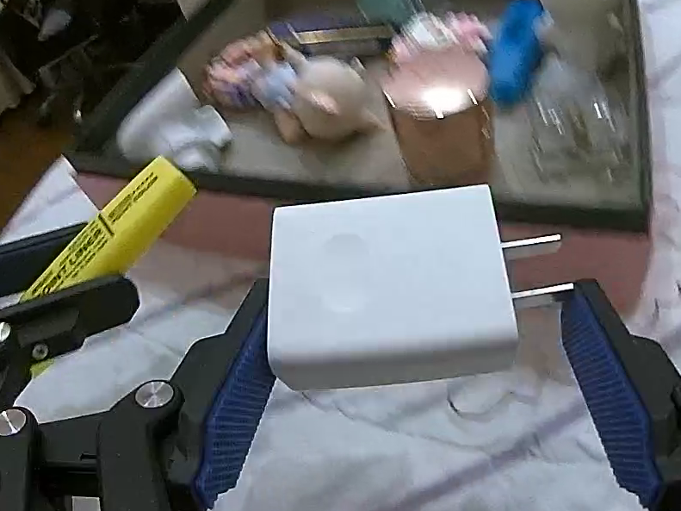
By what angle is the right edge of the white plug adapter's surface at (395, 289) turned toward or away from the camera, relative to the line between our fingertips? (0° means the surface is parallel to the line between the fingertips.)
3 degrees toward
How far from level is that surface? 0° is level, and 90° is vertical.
10 degrees
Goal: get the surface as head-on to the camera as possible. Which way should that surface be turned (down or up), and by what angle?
turn it 25 degrees down
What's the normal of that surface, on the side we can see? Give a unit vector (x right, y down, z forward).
x=-0.17, y=-0.48, z=-0.86
